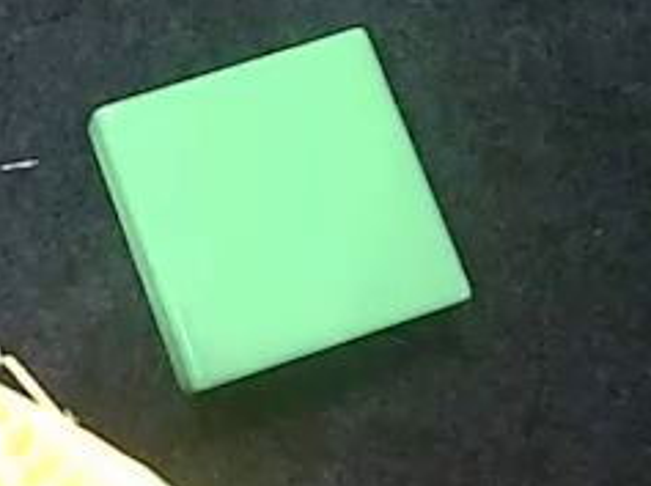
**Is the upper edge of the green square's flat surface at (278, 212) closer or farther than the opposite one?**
Farther

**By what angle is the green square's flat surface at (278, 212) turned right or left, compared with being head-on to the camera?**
Right by 13 degrees

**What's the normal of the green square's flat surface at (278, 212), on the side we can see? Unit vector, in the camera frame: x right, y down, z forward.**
[0.26, -0.14, -0.96]

